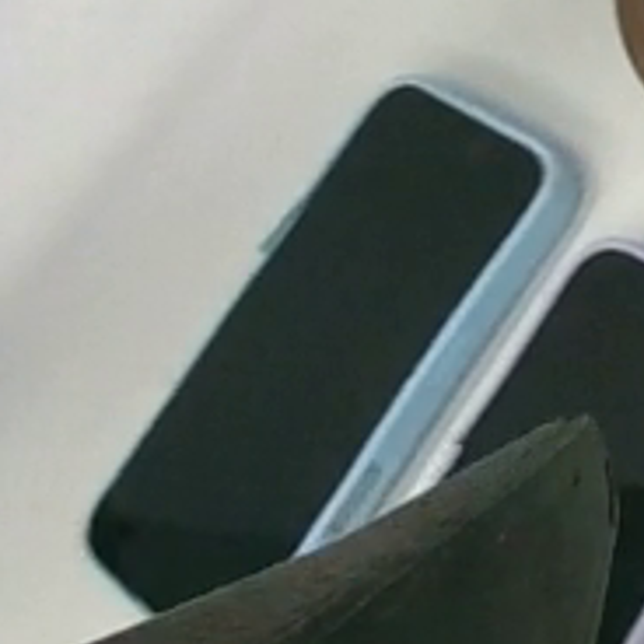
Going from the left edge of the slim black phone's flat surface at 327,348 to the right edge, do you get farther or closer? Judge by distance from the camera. closer
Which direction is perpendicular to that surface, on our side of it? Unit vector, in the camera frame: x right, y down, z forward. x=-0.67, y=-0.33, z=-0.67
